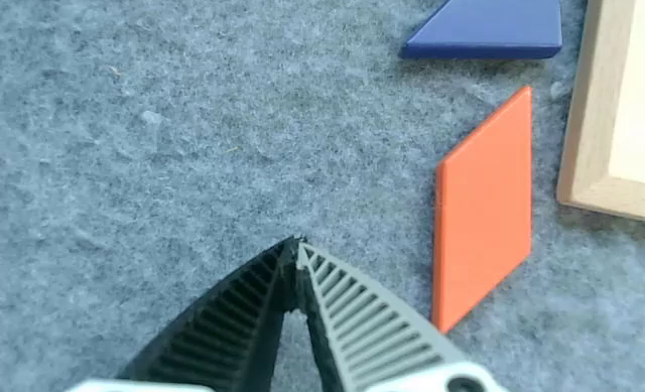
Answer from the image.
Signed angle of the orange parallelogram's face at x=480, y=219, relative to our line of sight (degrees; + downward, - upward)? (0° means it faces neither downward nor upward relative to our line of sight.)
0
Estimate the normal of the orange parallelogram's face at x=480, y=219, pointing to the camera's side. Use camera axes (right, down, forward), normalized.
[0.03, -0.05, -1.00]
